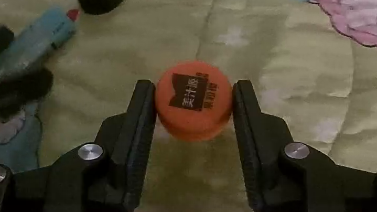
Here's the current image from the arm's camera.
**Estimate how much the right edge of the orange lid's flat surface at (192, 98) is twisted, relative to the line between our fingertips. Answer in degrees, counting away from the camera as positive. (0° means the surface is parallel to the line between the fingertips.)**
-3

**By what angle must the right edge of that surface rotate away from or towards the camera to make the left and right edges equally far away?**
Turn it away from the camera by 4 degrees.

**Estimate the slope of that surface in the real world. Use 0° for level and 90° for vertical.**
3 degrees.

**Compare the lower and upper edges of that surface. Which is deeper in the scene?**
The upper edge.

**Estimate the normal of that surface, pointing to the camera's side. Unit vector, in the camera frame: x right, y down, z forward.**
[-0.07, -0.38, -0.92]

